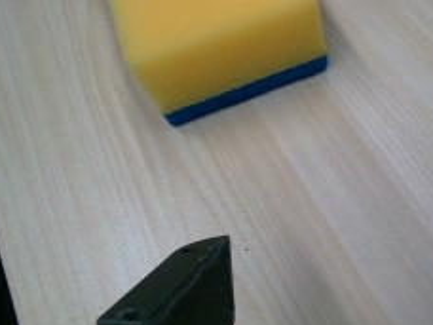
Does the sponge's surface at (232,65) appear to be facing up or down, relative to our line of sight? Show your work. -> Normal (right, down, forward): [0.24, 0.76, -0.61]
Result: down
